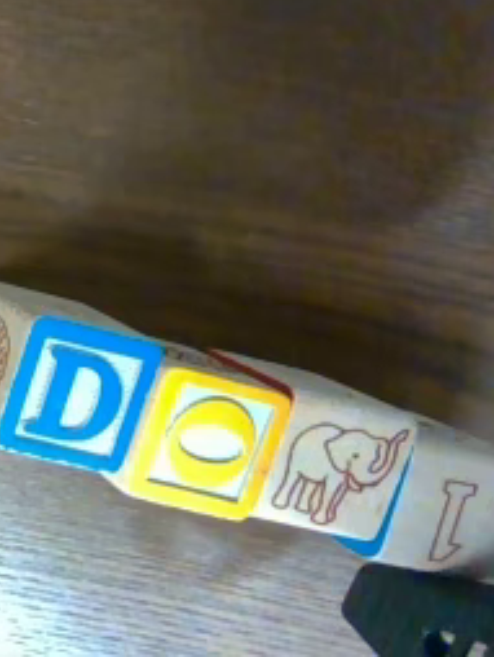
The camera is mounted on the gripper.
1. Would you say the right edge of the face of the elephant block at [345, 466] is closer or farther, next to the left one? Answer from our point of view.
farther
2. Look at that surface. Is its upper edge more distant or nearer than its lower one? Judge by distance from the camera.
nearer
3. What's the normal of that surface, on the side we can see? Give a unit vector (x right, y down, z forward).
[0.61, 0.26, -0.75]
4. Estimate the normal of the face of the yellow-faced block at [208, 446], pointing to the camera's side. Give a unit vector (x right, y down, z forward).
[0.61, 0.27, -0.74]
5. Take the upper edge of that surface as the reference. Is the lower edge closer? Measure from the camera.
no
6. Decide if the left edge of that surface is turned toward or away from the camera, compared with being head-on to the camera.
toward
